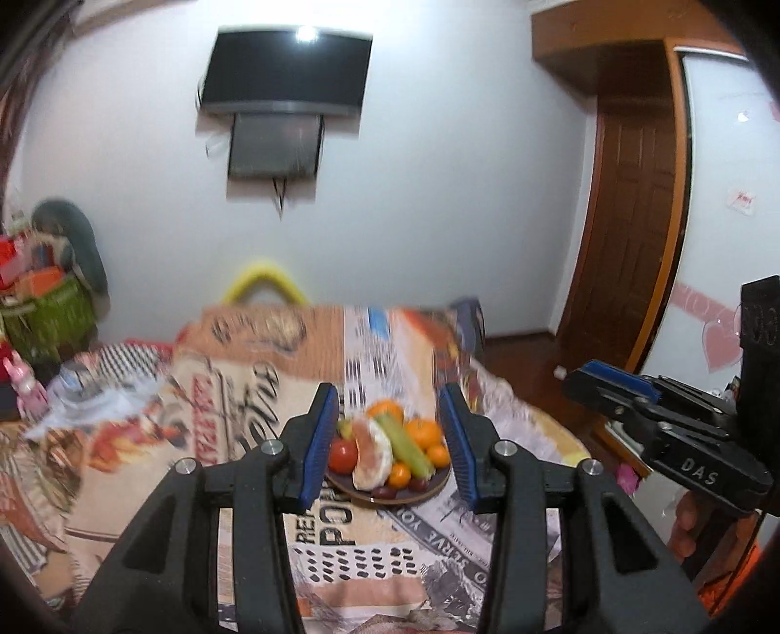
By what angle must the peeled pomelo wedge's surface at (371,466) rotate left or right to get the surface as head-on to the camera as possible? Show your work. Normal (right, down, forward): (-0.29, -0.63, -0.72)
Result: Turn it right by 21°
